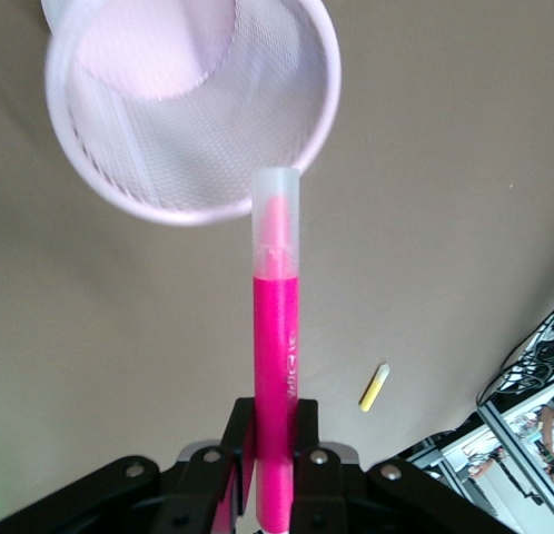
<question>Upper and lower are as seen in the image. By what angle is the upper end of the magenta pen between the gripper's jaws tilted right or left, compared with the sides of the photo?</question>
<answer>0°.</answer>
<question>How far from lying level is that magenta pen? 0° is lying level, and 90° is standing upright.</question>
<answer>39°.</answer>
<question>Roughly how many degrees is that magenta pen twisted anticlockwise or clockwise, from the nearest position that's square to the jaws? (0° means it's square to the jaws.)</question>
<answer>Clockwise by 1°.</answer>
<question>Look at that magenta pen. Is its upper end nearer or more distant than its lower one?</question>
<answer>Nearer.</answer>
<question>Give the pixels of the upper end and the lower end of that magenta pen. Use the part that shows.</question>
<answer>(276, 168) and (276, 533)</answer>
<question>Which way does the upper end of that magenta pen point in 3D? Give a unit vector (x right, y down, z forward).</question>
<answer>[0.00, -1.00, -0.08]</answer>
